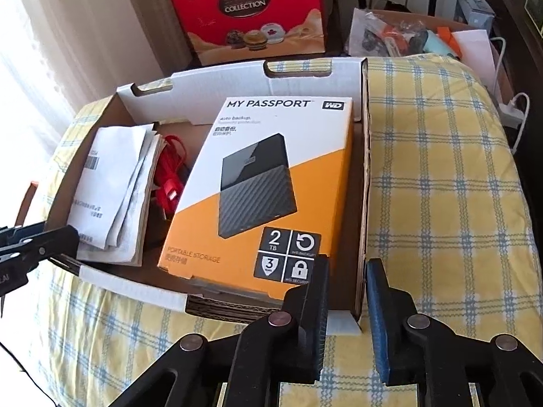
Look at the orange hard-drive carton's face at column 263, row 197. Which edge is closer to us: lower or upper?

Lower.

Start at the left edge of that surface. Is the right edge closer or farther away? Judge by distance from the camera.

Closer.

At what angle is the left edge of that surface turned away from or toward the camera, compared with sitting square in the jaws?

Away by 2°.

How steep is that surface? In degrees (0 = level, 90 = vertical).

2°.

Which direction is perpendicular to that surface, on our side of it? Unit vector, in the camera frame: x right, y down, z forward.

x=-0.25, y=-0.47, z=-0.85

